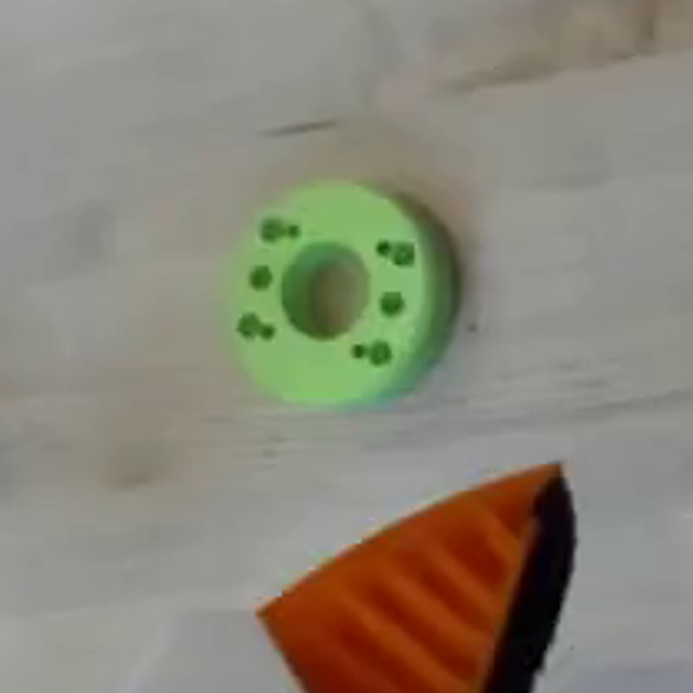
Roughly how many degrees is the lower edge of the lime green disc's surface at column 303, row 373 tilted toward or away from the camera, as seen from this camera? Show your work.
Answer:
Normal (right, down, forward): x=-0.54, y=-0.14, z=-0.83
Result: 9 degrees toward.
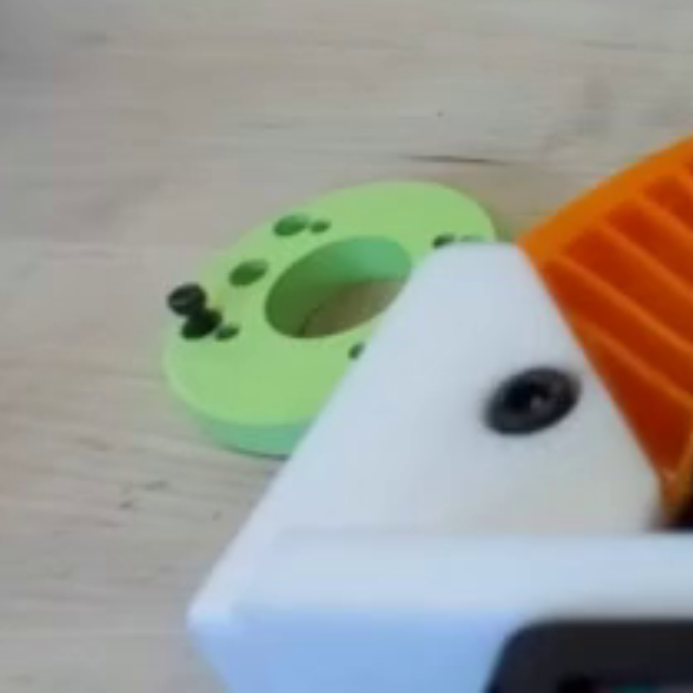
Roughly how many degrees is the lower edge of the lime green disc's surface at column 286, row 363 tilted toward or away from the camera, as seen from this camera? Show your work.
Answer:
Normal (right, down, forward): x=-0.37, y=-0.62, z=-0.69
Result: 42 degrees toward.
